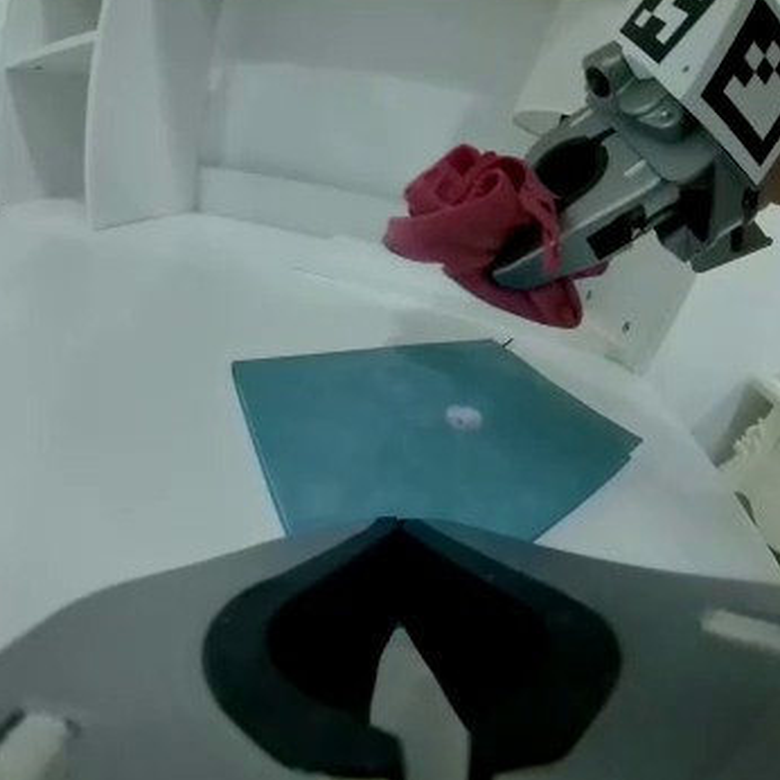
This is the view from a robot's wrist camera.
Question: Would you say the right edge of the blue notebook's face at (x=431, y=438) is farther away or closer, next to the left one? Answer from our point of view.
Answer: farther away

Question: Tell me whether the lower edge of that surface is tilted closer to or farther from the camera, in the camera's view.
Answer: closer

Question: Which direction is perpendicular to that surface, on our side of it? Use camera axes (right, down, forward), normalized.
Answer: (0.22, -0.80, -0.56)

